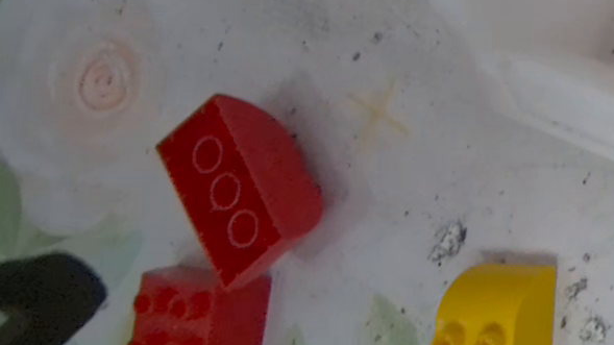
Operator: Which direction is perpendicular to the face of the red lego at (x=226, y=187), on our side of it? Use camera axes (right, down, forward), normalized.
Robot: x=-0.77, y=-0.05, z=-0.64
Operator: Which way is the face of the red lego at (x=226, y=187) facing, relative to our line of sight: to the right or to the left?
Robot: To the left.
